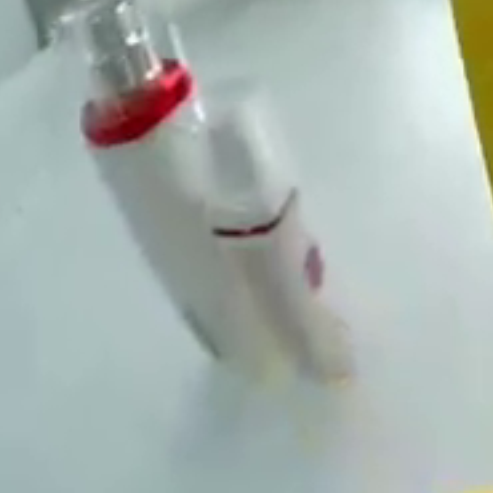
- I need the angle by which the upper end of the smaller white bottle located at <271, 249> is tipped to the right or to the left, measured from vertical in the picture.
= 21 deg left.
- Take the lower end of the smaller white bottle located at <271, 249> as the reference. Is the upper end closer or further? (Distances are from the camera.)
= Closer.
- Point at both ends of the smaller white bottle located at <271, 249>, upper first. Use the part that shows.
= <224, 108> and <330, 385>
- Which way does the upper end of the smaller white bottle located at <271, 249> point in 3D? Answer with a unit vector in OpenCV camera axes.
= (-0.34, -0.78, -0.52)
